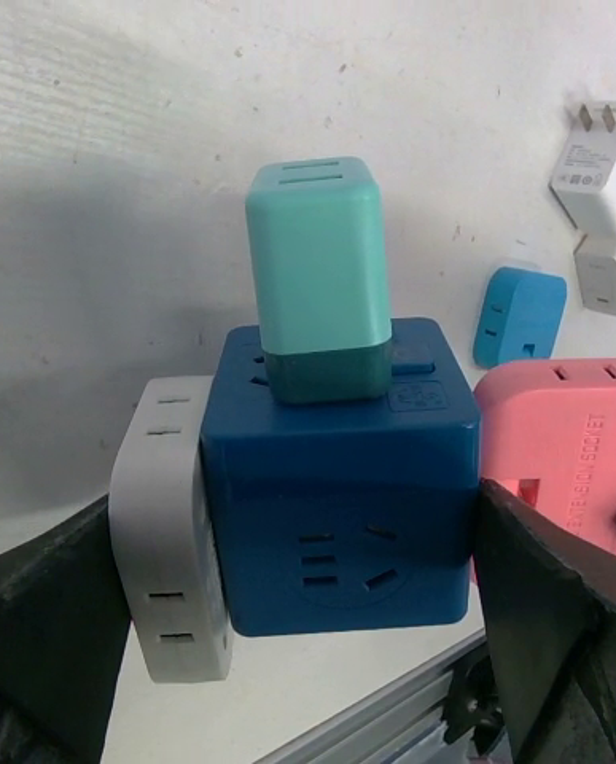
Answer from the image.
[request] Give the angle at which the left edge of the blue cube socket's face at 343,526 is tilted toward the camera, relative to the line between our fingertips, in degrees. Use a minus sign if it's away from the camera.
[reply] 4
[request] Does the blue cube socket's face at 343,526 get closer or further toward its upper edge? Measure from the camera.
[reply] closer
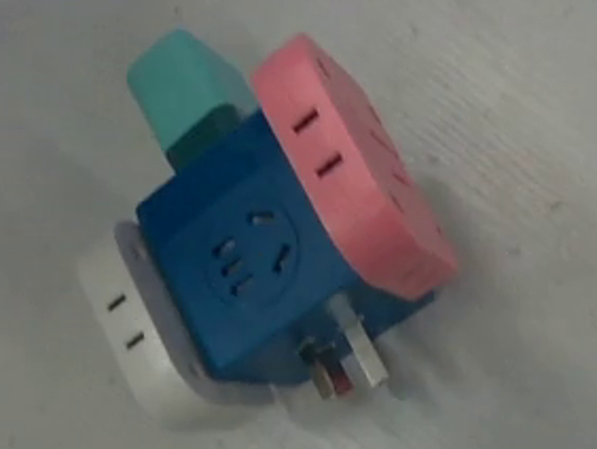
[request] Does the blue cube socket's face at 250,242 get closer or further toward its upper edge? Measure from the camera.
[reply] further
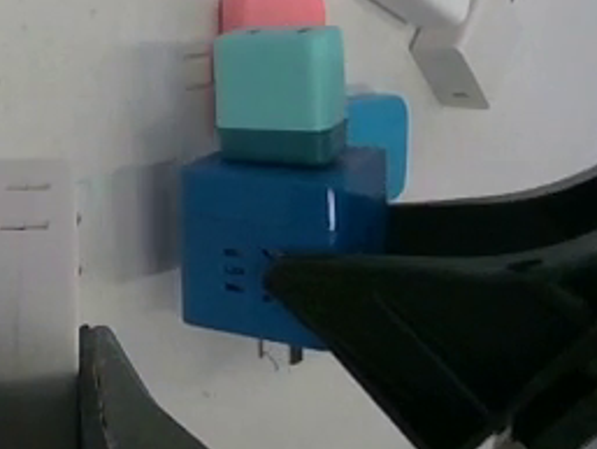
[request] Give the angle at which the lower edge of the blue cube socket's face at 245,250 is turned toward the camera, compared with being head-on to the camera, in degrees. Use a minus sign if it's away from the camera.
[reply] -18
